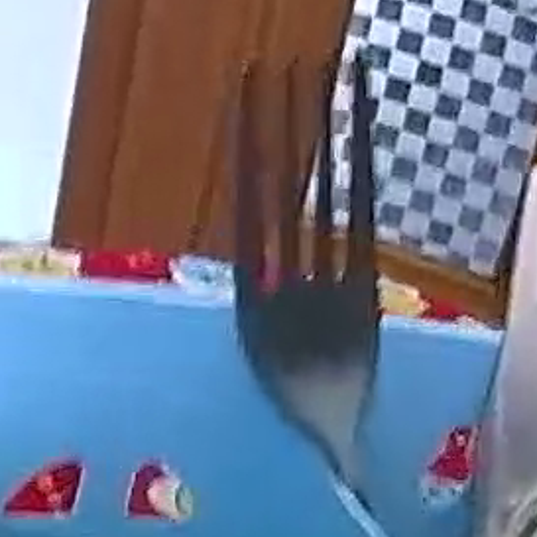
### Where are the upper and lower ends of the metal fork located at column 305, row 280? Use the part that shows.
column 263, row 64 and column 335, row 500

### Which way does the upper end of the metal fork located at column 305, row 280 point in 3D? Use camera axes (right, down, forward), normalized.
(-0.14, -0.95, -0.27)

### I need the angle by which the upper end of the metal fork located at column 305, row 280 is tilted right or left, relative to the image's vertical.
9° left

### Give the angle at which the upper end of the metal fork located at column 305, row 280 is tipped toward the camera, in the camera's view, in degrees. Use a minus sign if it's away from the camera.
17

